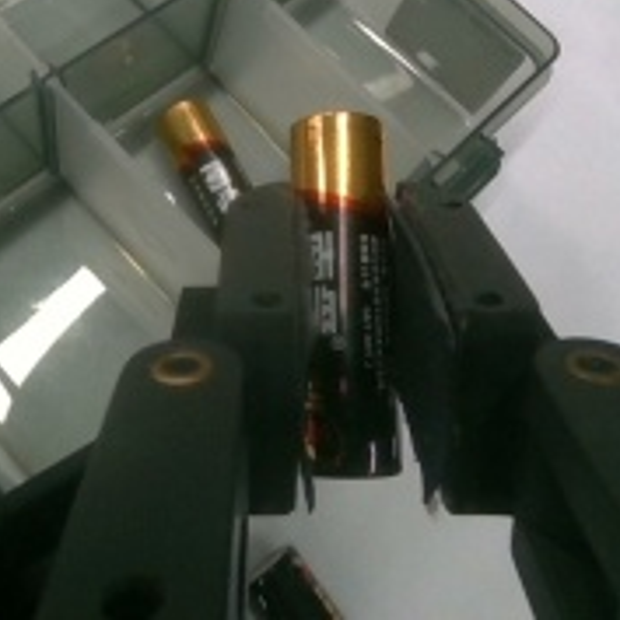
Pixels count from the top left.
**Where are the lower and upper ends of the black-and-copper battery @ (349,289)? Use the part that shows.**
(361,475) and (338,112)

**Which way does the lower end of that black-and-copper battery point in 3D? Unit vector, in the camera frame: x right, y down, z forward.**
x=0.05, y=1.00, z=0.04

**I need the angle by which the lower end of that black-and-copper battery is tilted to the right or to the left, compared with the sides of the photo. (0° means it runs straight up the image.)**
To the right by 4 degrees

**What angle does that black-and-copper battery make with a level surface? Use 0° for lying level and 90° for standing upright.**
16 degrees

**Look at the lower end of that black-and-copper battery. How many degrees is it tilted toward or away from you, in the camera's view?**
Away from me by 1 degree

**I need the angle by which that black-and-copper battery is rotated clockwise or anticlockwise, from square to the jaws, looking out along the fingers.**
Anticlockwise by 3 degrees

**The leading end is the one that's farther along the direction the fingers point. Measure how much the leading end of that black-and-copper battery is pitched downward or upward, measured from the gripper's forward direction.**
Upward by 66 degrees

